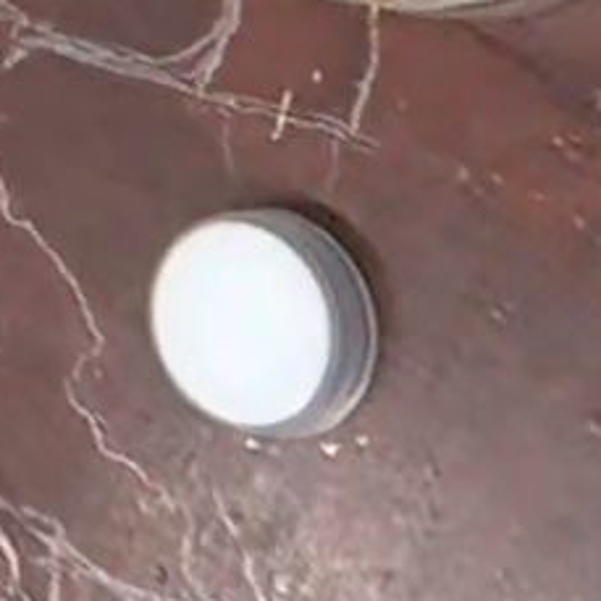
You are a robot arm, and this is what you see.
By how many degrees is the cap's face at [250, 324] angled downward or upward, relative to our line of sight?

3° downward

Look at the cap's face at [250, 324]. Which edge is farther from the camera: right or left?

the left edge

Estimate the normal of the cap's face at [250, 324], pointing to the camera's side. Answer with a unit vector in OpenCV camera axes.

(-0.45, 0.03, -0.89)

